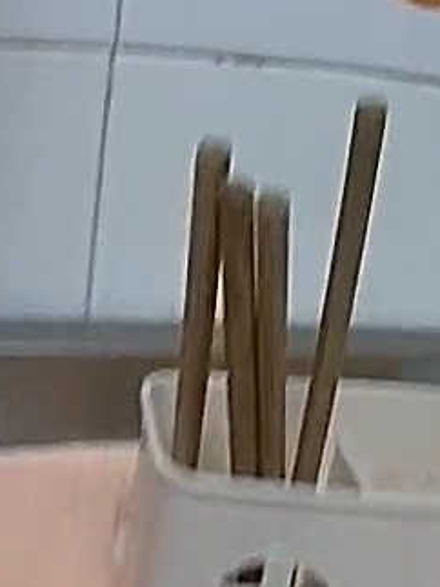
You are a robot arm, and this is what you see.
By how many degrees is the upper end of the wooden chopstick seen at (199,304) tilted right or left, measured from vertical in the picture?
right by 5 deg
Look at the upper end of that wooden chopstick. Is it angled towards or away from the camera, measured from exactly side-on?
towards the camera
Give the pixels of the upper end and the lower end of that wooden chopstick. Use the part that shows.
(213,140) and (184,469)
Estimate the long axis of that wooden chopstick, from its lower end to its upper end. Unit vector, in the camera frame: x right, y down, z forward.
(0.08, -0.74, -0.67)
